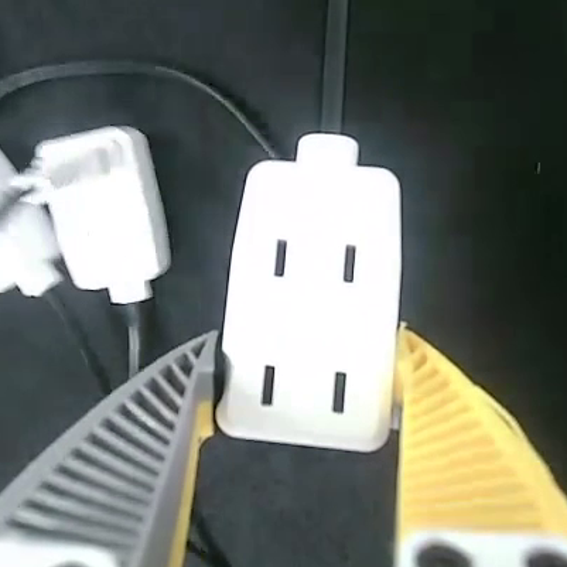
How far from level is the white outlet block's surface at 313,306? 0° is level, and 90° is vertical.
23°
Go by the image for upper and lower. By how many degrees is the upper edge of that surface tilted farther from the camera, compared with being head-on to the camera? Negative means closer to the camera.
9
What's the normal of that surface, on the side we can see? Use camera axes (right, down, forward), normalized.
[-0.02, -0.19, -0.98]
